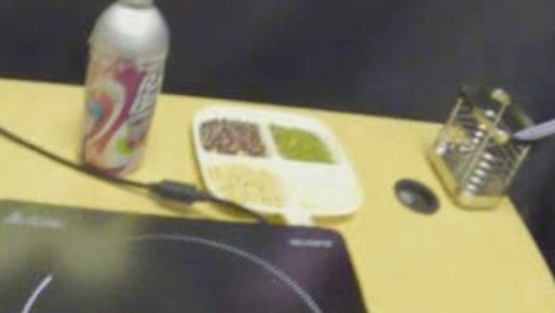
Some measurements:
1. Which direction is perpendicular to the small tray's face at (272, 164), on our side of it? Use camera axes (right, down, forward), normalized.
x=0.26, y=-0.79, z=-0.56
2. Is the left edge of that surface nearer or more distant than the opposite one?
Nearer.
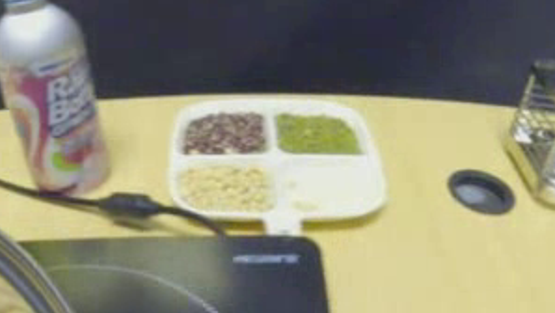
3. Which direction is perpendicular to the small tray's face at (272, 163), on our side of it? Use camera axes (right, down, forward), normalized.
x=0.00, y=-0.80, z=-0.59
